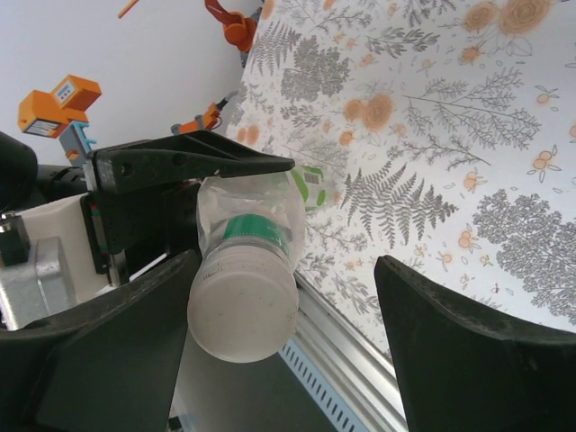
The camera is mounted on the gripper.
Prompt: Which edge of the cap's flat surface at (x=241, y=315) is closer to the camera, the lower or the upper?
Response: the upper edge

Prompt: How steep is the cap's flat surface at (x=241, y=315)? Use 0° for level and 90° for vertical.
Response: 56 degrees

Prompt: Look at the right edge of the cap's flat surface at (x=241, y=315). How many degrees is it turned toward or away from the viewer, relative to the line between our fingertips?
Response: 3 degrees away from the viewer

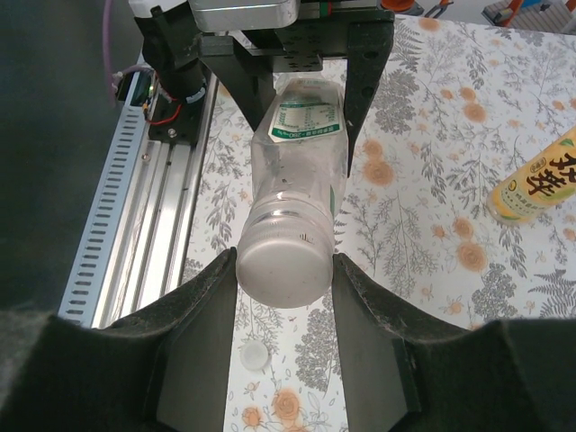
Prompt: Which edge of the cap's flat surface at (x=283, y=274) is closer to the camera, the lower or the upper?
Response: the upper edge

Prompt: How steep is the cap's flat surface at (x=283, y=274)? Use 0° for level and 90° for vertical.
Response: 57 degrees

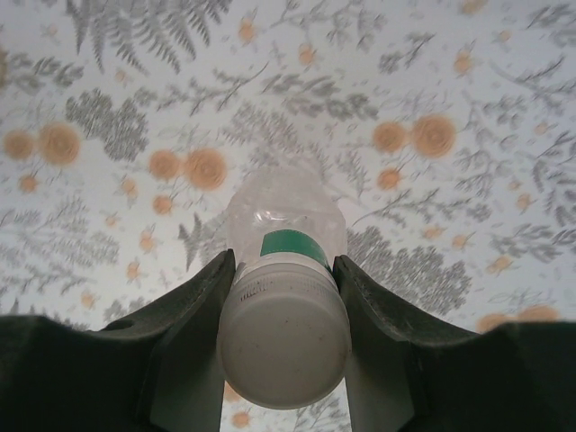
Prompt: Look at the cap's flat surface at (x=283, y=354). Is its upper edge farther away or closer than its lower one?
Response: closer

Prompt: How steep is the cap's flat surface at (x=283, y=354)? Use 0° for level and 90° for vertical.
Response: 4 degrees

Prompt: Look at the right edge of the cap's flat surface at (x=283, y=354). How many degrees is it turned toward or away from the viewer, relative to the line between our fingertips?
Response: 1 degree away from the viewer

